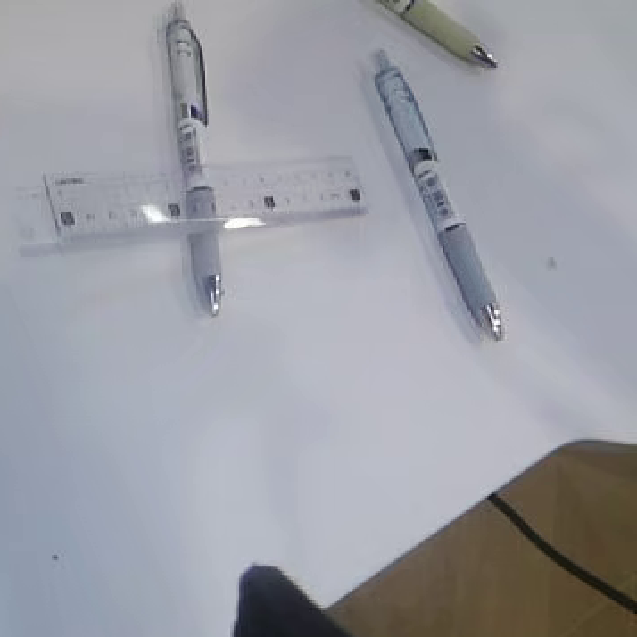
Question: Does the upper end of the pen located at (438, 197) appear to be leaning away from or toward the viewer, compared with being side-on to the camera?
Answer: away from the viewer

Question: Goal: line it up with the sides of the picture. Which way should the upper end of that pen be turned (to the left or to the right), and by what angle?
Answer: turn it to the right by 22°

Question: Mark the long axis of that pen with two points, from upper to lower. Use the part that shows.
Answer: (379, 51) and (497, 341)

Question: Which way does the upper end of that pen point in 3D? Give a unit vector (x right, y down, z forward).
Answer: [-0.34, -0.92, 0.19]

